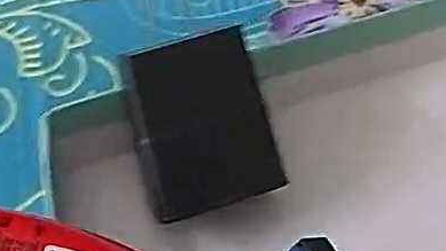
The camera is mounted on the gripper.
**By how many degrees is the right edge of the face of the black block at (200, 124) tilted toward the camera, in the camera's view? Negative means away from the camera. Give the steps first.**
Normal (right, down, forward): (0.23, 0.07, -0.97)
Result: -11

